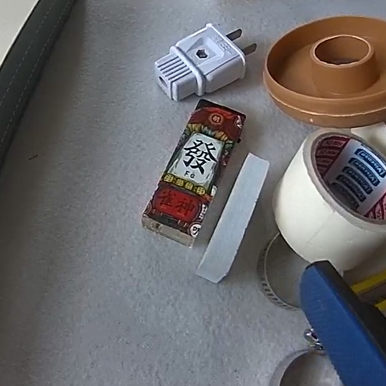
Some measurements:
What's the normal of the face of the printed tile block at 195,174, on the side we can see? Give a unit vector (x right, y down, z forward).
(0.09, -0.39, -0.92)
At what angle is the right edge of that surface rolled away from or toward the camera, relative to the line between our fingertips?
toward the camera by 3 degrees
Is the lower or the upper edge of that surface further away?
the upper edge
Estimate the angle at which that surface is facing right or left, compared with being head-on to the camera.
right by 6 degrees
